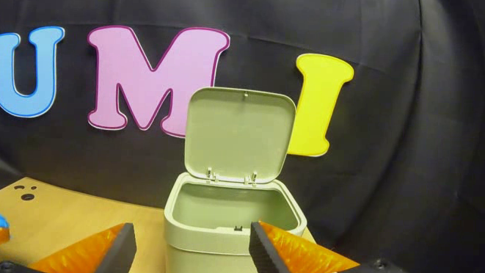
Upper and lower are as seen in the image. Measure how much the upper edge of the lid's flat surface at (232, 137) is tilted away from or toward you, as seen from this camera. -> 22° toward.
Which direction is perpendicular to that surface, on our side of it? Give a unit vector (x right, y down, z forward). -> [0.07, 0.37, -0.93]
